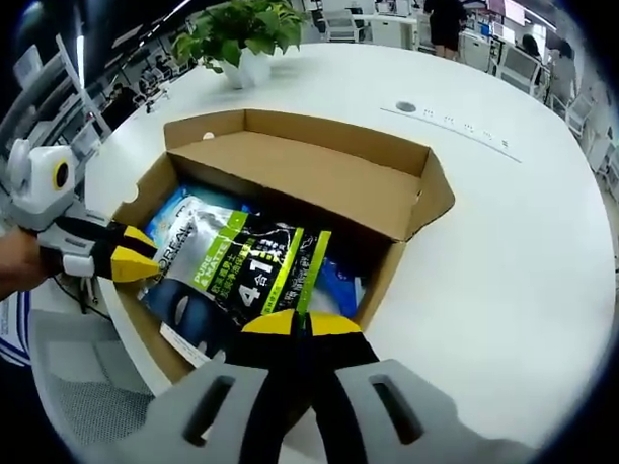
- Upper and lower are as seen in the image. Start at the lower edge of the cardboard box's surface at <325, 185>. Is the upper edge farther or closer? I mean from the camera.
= farther
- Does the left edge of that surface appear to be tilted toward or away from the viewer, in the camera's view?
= toward the viewer
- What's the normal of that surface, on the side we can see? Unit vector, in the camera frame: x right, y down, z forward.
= (0.11, -0.80, -0.59)
